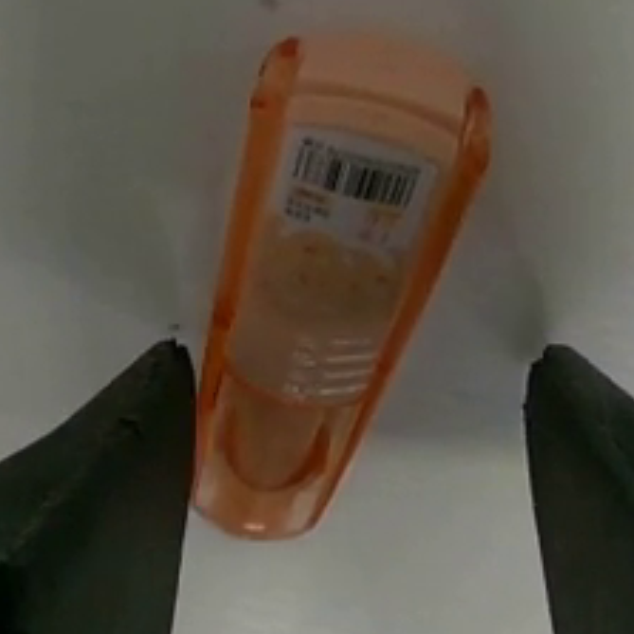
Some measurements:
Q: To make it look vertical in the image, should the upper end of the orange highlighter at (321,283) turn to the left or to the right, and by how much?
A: turn it 18 degrees left
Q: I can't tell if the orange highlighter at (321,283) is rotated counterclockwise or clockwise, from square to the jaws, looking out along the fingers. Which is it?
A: CW
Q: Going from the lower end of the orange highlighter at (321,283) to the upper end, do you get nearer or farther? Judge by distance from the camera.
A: nearer
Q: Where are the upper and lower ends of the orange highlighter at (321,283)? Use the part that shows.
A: (400,40) and (239,535)
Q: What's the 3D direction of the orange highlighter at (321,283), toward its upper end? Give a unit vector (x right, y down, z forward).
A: [0.22, -0.67, -0.71]
